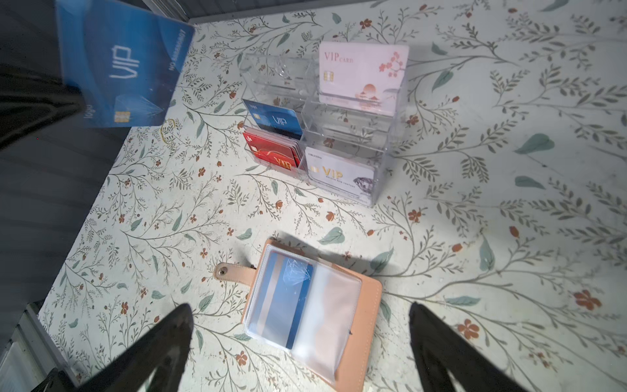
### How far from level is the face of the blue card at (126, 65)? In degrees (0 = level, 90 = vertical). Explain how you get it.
Normal (right, down, forward): [0.46, 0.88, -0.15]
Up: [-0.33, -0.27, -0.90]
Result: 75°

